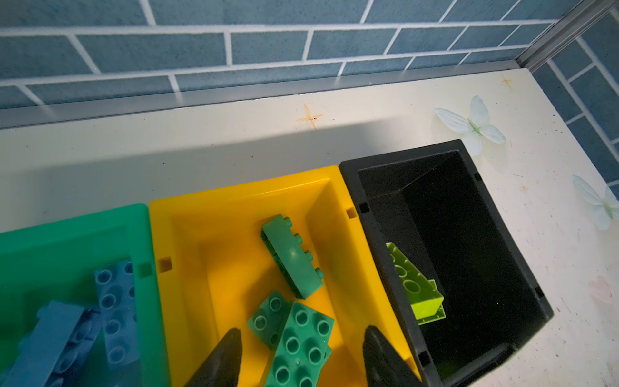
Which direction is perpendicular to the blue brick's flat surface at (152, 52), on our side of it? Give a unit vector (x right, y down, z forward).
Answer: x=0.32, y=0.91, z=-0.27
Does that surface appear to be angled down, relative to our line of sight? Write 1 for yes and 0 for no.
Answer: 1
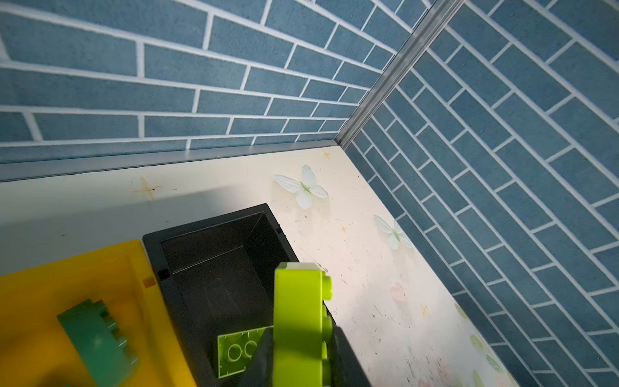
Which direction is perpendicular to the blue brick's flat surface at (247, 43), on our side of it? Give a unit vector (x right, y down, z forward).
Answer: x=0.54, y=0.80, z=-0.27
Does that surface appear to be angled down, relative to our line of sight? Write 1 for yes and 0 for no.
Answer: 1
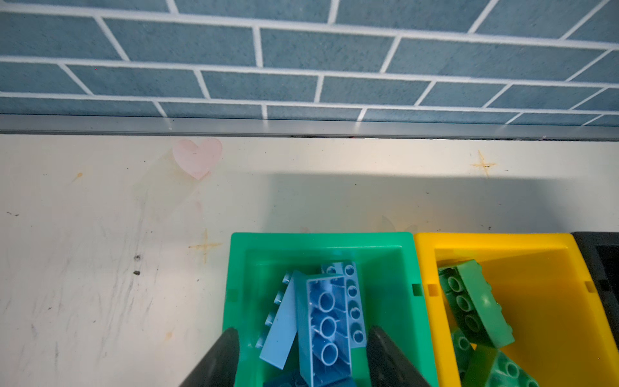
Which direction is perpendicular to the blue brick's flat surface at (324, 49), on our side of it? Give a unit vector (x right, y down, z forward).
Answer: x=0.05, y=0.93, z=-0.36
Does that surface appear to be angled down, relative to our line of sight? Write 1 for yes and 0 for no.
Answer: 1
